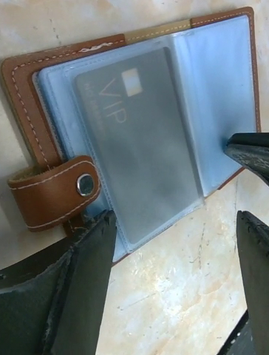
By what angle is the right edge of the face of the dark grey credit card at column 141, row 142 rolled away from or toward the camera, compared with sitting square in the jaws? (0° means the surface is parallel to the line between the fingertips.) 45 degrees away
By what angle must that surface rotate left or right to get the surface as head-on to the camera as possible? turn it 39 degrees left
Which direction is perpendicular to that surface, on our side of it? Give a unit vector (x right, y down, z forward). (0.61, 0.17, -0.77)
